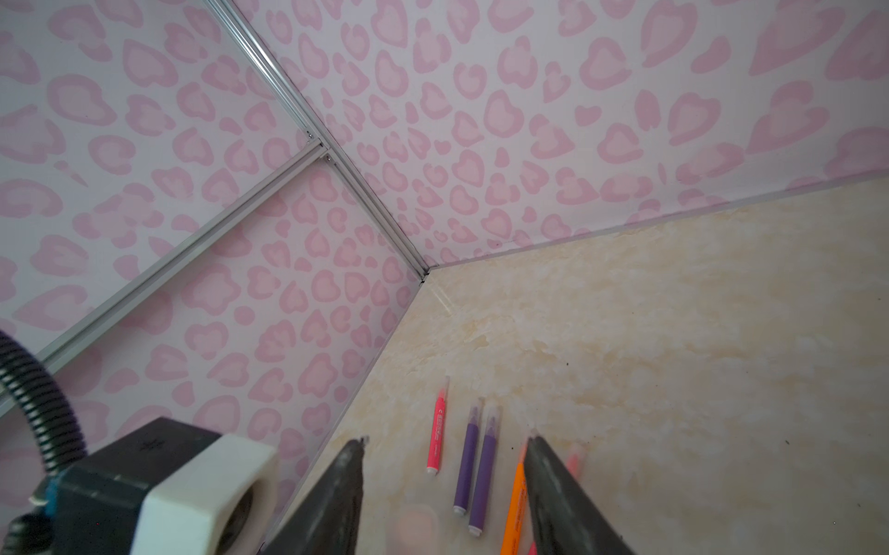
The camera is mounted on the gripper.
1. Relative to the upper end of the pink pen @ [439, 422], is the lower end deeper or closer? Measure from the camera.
Closer.
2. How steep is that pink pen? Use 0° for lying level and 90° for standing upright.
3°.
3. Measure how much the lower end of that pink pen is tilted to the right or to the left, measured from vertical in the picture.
To the left by 7°.
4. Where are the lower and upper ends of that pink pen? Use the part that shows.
[432, 473] and [445, 376]
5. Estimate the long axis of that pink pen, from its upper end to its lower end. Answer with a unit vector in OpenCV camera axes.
x=-0.11, y=0.56, z=-0.82
